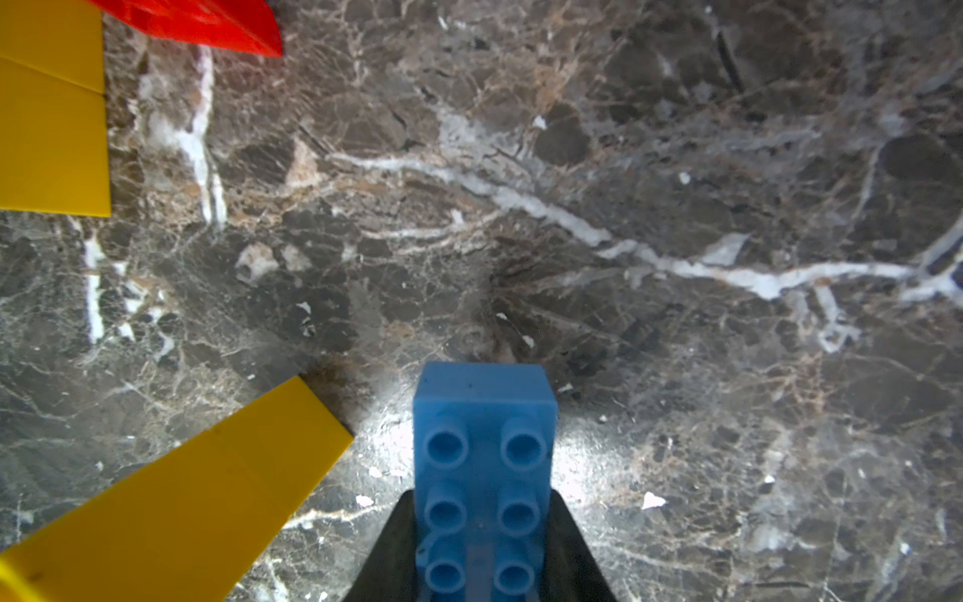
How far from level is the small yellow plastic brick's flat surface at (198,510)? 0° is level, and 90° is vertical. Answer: 89 degrees
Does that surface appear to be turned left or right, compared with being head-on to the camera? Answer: right
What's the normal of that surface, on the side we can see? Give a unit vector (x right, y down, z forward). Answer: (0.74, -0.65, -0.16)
